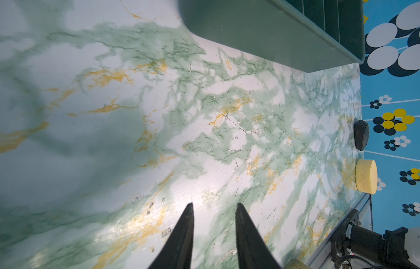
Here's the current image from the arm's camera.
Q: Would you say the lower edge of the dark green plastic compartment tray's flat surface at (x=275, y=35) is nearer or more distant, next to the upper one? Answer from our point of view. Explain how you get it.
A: Normal (right, down, forward): (-0.01, 0.99, 0.15)
Result: more distant
